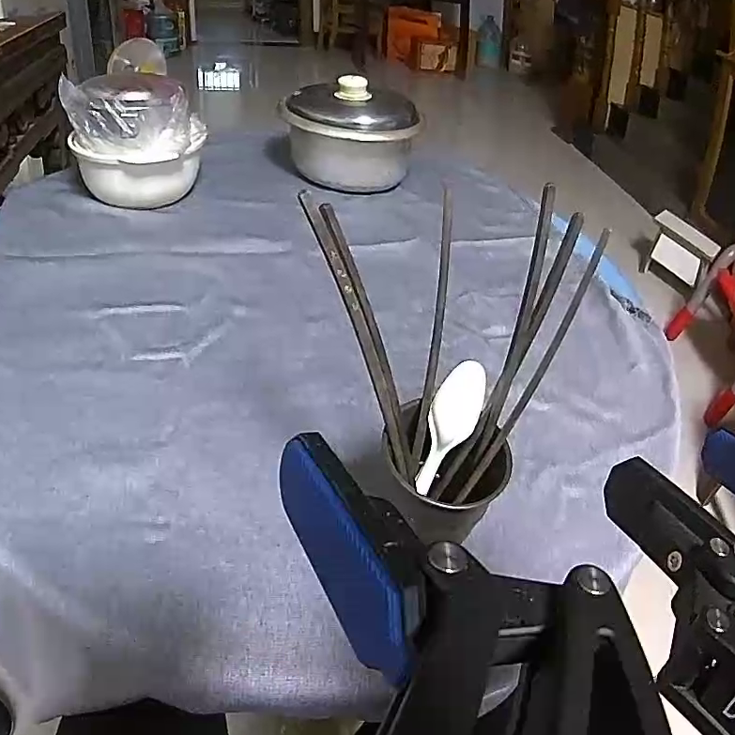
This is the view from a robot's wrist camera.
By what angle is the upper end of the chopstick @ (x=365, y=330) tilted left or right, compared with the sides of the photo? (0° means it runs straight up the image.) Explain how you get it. Ends: upper (x=310, y=186); lower (x=408, y=476)
Result: 19 degrees left
